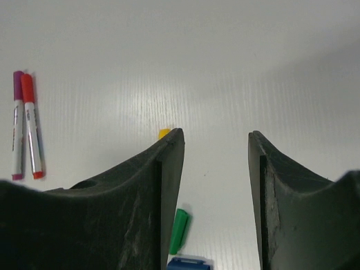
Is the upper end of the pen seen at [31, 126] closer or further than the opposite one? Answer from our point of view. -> Further
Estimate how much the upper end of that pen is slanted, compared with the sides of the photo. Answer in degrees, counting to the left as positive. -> 6
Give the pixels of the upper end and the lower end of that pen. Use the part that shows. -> [26, 74] and [37, 178]
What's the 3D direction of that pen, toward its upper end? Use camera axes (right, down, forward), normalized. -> [-0.26, -0.94, 0.22]
